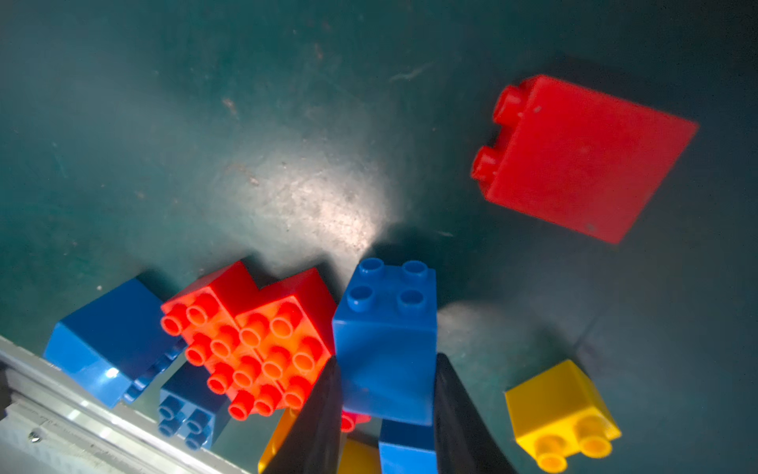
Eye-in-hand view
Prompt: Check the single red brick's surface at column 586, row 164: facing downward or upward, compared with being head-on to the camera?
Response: down

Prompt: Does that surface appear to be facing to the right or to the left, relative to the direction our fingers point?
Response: left

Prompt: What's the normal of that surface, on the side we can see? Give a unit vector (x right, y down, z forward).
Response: (-0.19, 0.42, -0.89)

